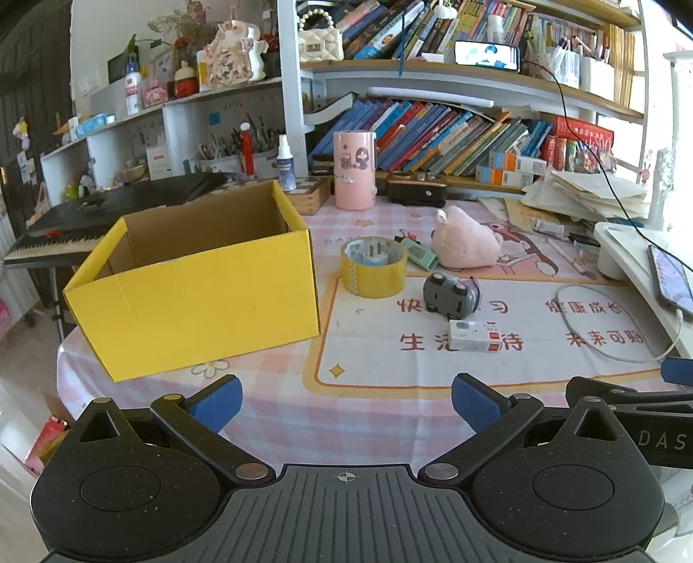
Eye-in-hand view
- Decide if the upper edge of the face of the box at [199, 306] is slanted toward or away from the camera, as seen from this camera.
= Toward the camera.
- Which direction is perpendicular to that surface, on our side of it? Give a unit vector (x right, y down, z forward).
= x=0.34, y=0.50, z=-0.80
